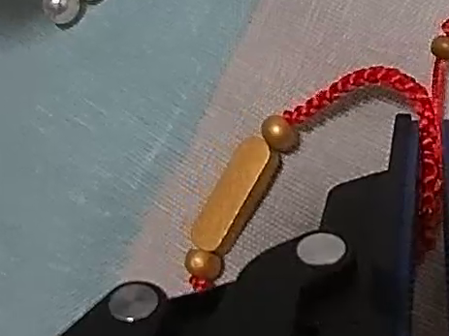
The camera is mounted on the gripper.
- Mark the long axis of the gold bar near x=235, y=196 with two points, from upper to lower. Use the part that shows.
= x=268, y=141 and x=202, y=251
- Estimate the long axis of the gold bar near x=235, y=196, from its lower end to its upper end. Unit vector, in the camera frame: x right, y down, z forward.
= [0.53, -0.85, -0.06]
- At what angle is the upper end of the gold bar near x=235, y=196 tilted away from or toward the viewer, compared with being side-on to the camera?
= Toward the viewer by 6°.
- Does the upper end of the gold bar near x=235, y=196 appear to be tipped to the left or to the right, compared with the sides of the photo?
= To the right.
